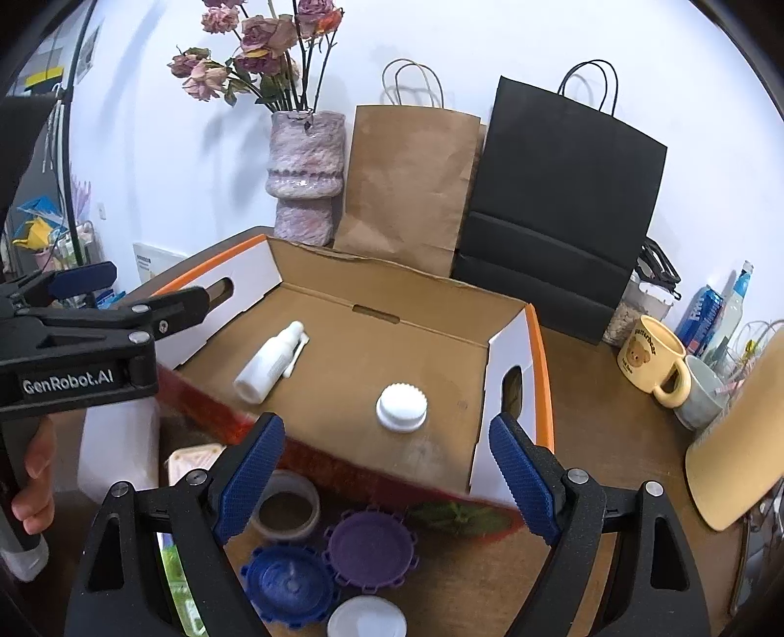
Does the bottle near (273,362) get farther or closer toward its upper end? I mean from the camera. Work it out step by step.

Ends: upper (305,326); lower (242,398)
Axis, lower to upper (right, down, forward): [0.21, -0.45, 0.87]
Result: Farther.

